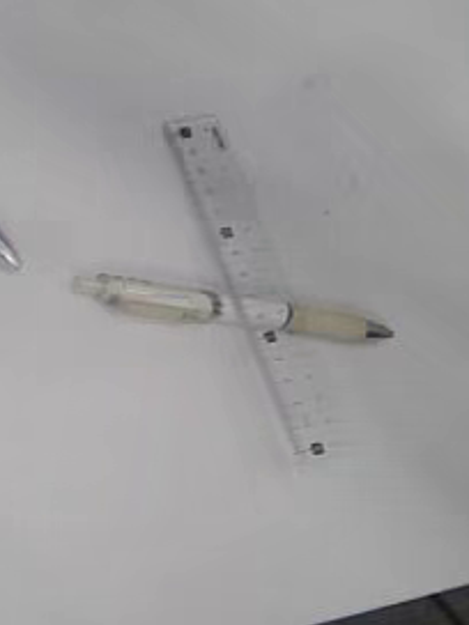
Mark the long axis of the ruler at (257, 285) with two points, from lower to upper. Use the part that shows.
(323, 457) and (191, 112)
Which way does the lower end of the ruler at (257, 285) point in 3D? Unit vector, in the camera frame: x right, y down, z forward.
(0.35, 0.92, -0.19)
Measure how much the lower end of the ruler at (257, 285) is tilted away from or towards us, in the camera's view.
Towards us by 12°.
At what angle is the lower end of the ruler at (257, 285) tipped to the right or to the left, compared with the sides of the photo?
To the right by 21°.
